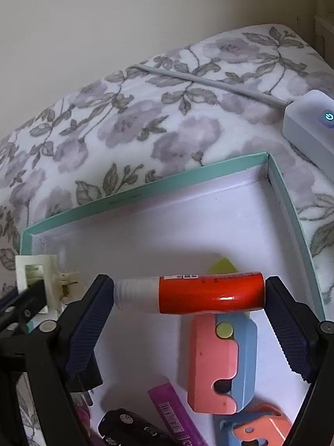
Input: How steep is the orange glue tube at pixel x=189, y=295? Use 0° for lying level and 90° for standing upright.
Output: 10°
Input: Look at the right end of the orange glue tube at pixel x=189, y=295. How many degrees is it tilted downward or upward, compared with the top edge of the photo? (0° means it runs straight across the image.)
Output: Up by 2°
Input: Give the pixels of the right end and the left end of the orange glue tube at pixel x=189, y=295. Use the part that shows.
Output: x=264, y=290 and x=114, y=295
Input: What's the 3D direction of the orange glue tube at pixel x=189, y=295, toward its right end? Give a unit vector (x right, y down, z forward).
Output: (0.99, -0.05, -0.16)
